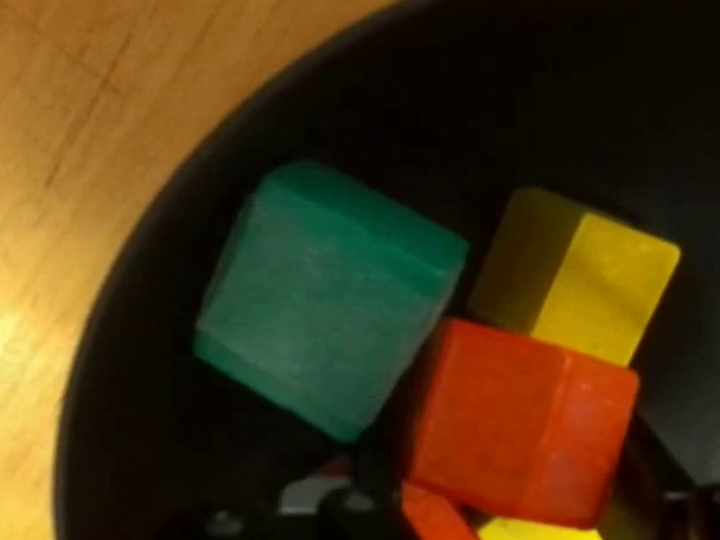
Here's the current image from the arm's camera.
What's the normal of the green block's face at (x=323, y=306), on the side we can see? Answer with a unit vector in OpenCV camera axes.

(-0.07, 0.18, -0.98)

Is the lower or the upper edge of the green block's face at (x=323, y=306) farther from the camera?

The lower edge.

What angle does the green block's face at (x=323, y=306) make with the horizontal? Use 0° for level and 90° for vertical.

4 deg.

